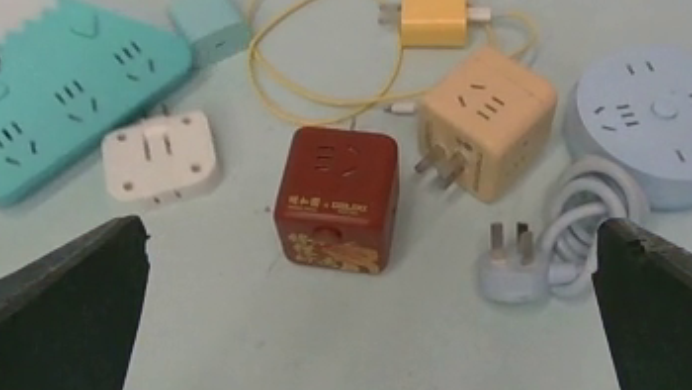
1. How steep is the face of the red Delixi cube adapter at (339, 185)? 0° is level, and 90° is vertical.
0°
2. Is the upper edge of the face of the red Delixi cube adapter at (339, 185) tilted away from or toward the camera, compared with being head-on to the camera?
away
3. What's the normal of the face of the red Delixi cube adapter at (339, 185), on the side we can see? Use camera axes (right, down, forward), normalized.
x=-0.09, y=-0.51, z=-0.85
